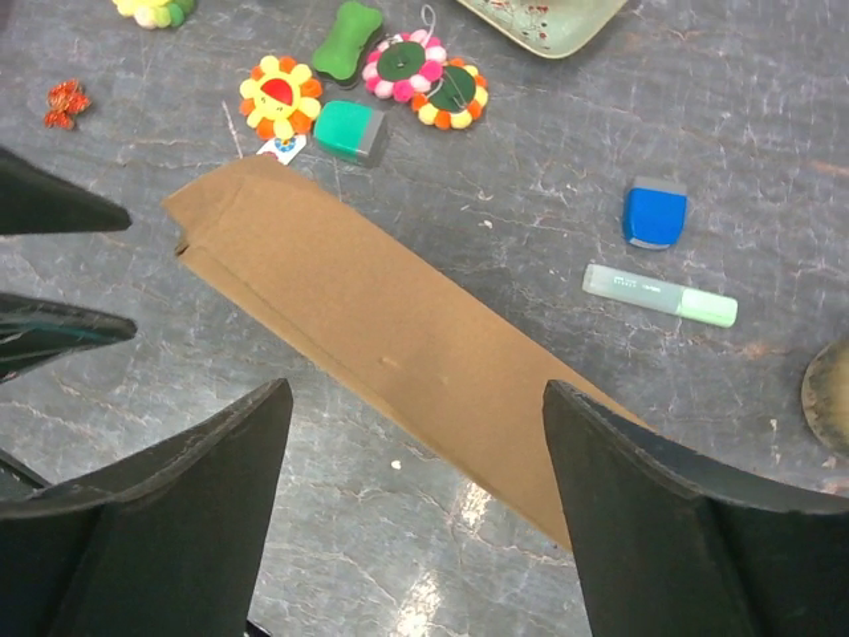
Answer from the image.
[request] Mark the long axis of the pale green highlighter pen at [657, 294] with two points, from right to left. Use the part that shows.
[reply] [737, 314] and [584, 276]
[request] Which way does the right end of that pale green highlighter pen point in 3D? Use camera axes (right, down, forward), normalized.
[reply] x=0.96, y=0.25, z=-0.12
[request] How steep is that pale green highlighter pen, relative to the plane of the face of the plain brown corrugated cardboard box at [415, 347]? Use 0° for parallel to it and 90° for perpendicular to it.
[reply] 10 degrees.
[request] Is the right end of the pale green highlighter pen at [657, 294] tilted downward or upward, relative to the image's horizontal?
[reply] Down.
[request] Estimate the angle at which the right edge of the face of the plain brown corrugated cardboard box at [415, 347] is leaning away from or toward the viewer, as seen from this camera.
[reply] Away by 7 degrees.
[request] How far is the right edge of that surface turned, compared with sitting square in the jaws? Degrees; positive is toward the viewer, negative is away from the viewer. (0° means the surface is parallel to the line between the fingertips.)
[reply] -7
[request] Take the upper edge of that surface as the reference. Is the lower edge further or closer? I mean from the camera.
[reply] Closer.
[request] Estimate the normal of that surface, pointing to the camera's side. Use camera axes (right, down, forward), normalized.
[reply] x=0.14, y=-0.29, z=-0.95
